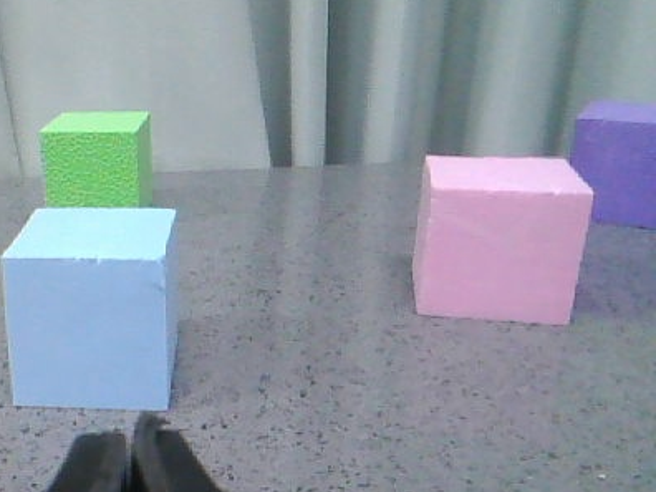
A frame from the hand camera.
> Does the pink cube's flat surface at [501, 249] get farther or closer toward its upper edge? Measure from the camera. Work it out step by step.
Normal (right, down, forward): [-0.08, 0.34, -0.94]
Result: Closer.
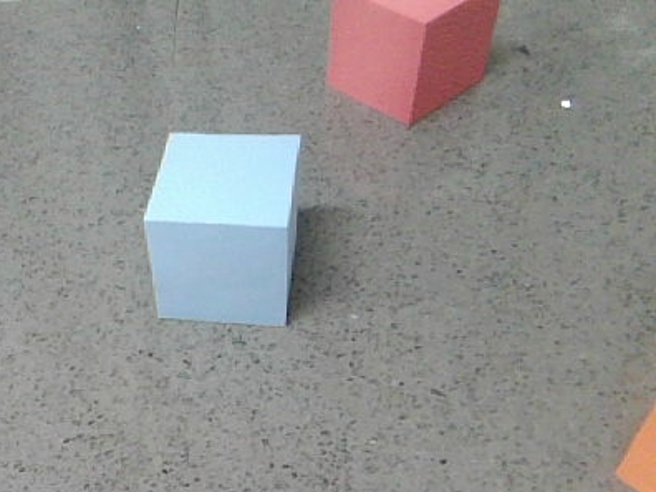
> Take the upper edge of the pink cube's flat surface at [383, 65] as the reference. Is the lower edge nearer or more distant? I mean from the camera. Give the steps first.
Normal (right, down, forward): [-0.69, 0.46, -0.55]
Result: More distant.
